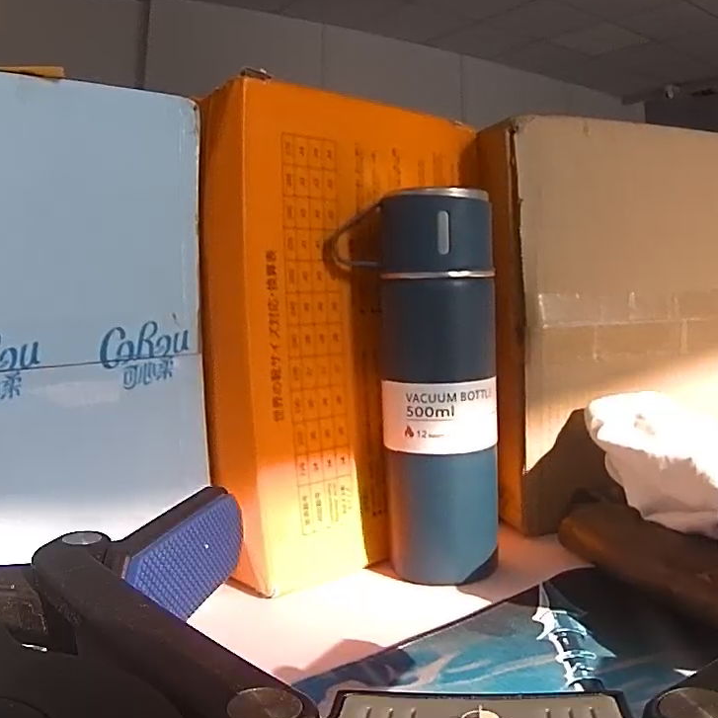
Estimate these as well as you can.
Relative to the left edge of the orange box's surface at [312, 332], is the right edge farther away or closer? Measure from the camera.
Farther away
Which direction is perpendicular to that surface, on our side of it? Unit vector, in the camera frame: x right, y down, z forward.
[0.65, 0.01, -0.76]
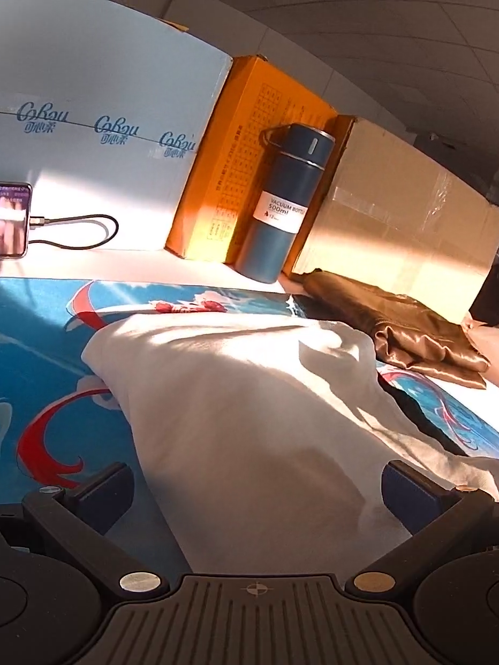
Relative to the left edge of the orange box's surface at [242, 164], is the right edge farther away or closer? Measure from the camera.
Farther away
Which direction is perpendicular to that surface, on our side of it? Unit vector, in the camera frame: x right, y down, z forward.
[0.66, 0.47, -0.59]
